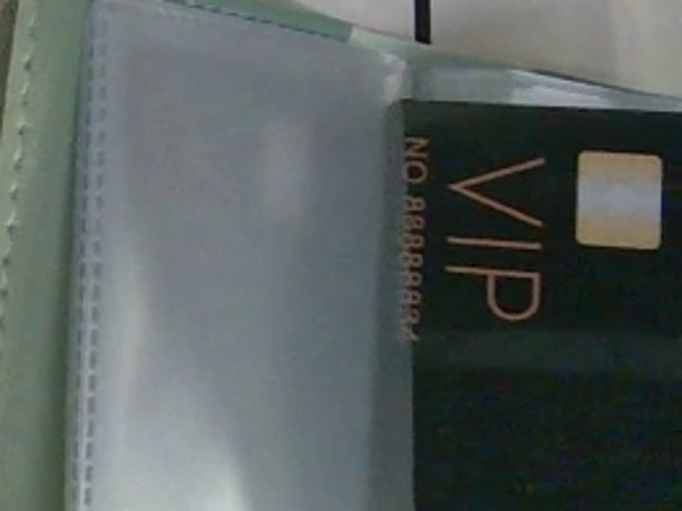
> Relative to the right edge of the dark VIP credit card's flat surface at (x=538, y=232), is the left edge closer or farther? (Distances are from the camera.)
closer
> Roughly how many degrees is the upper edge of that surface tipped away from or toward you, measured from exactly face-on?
away by 3 degrees
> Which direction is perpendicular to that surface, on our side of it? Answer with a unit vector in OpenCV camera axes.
[0.15, -0.03, -0.99]
